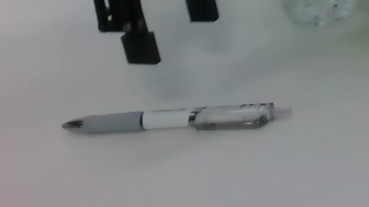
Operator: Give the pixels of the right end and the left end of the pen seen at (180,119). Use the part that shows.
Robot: (291,114) and (63,126)
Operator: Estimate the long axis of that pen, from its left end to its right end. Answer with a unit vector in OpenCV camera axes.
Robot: [0.95, -0.04, -0.31]
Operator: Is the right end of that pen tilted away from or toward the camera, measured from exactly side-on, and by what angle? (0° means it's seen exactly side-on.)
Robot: Toward the camera by 19 degrees.
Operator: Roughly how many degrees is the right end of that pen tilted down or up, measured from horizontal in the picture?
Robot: Up by 3 degrees.
